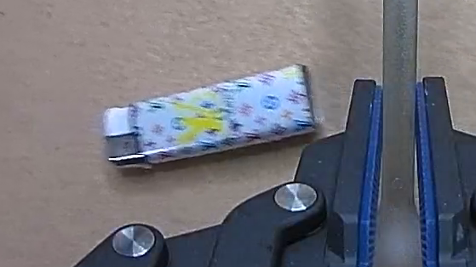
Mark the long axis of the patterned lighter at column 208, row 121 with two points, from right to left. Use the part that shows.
column 314, row 95 and column 103, row 143
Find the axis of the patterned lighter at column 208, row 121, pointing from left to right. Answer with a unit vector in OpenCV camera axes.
(0.89, -0.22, -0.40)
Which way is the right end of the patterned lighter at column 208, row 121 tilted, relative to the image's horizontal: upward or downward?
up
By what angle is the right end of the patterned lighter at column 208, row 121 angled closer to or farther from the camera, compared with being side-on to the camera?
closer by 28°
